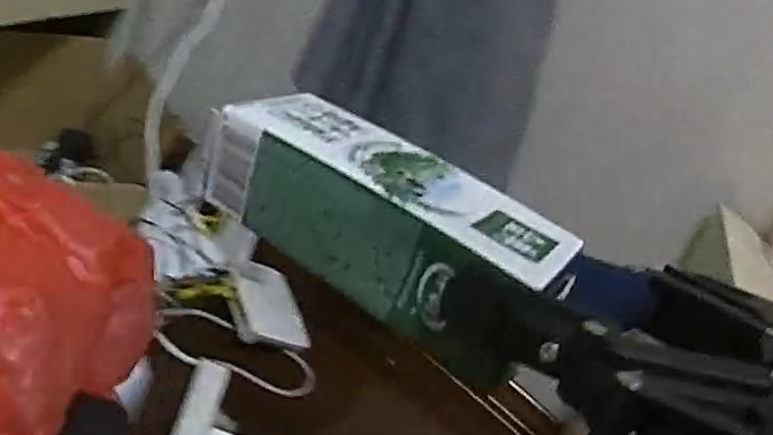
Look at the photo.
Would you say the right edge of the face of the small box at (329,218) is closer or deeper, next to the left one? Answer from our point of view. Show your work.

Normal (right, down, forward): (-0.48, 0.20, -0.86)
Result: Closer

